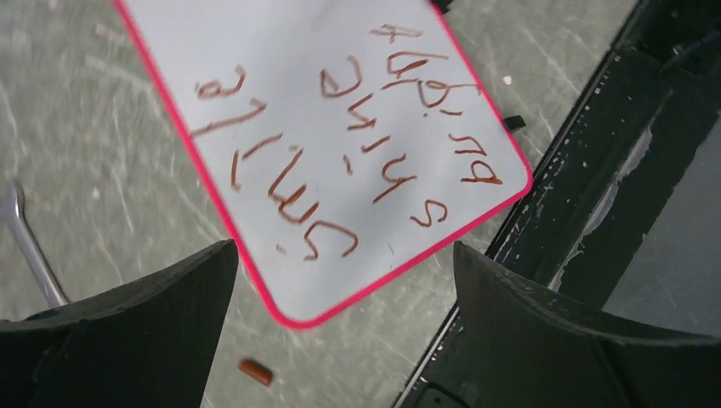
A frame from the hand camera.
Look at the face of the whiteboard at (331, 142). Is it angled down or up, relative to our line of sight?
Up
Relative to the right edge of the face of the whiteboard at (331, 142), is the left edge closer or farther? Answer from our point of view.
Closer
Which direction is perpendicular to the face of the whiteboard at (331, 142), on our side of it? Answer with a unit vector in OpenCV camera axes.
x=0.37, y=-0.28, z=-0.89
